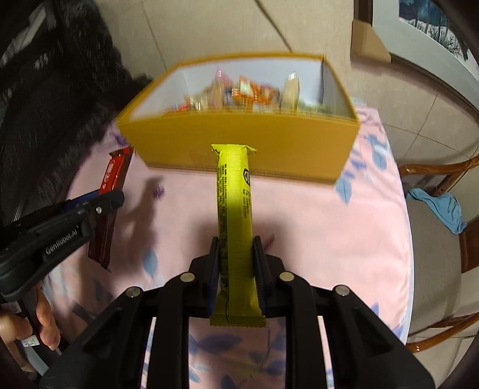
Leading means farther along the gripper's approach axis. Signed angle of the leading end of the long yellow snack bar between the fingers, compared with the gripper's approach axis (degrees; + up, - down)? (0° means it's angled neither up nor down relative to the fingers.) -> 58
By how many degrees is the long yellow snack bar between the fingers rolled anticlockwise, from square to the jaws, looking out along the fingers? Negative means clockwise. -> 3
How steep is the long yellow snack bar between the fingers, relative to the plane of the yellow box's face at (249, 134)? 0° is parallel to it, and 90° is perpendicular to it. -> 72°.
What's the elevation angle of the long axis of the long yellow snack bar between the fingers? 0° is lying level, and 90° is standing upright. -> 13°.
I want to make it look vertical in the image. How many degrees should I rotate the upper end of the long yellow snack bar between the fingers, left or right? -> Turn it 2° right.
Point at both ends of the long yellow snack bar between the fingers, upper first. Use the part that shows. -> (232, 143) and (240, 328)
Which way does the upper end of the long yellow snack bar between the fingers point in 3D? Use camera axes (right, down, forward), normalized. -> (-0.04, -0.95, 0.30)
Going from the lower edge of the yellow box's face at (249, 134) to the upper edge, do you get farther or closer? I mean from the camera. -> Closer.
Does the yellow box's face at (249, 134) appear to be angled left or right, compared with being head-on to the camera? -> Left.
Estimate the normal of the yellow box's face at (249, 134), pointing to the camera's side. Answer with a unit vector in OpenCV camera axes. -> (-0.21, 0.86, -0.46)
